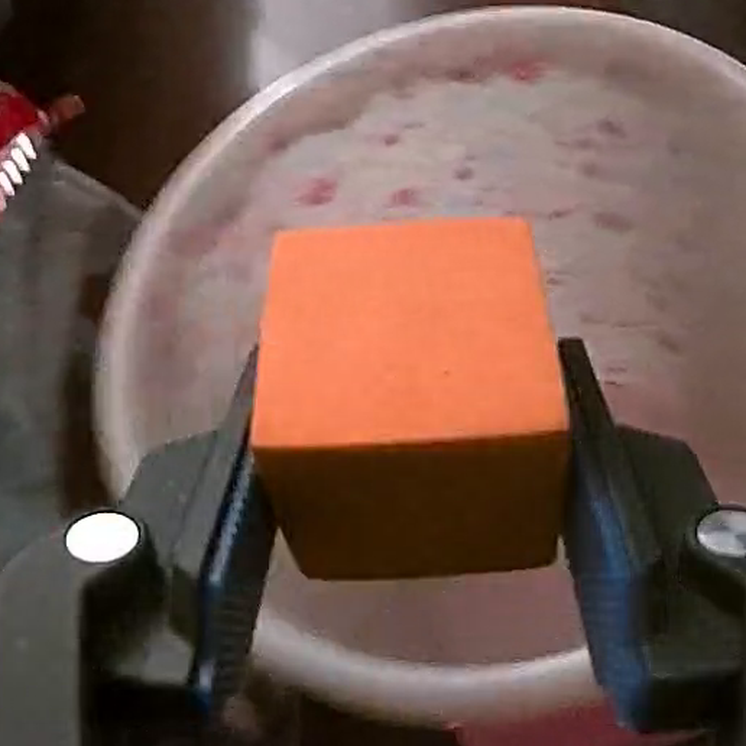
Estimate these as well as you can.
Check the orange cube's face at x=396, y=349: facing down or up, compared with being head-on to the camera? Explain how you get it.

Normal (right, down, forward): [-0.14, -0.60, -0.79]
Result: Up.

